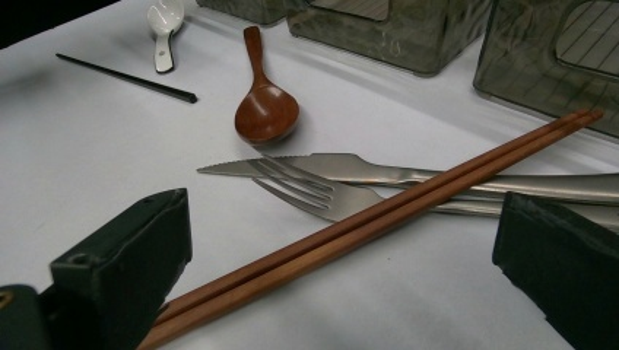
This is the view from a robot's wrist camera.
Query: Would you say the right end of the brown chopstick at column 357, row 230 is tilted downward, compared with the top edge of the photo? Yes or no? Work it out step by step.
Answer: Ends: right column 598, row 109; left column 137, row 338
Result: no
